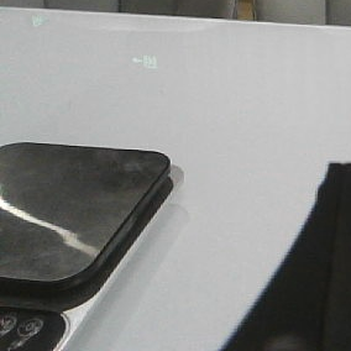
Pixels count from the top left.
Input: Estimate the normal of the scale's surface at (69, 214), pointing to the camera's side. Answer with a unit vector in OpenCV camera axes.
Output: (-0.10, -0.85, -0.52)
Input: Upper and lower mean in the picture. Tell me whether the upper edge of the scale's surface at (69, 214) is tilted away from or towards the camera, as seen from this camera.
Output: Away.
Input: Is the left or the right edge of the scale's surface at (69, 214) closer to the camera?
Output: Right.
